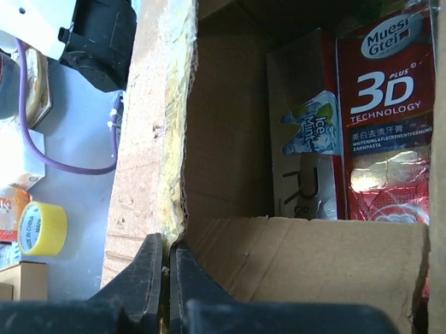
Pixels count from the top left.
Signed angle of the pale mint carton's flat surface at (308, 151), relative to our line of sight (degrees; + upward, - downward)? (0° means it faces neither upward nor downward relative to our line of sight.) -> 15
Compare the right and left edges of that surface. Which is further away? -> left
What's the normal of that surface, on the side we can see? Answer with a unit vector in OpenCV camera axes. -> (-0.57, -0.21, -0.79)
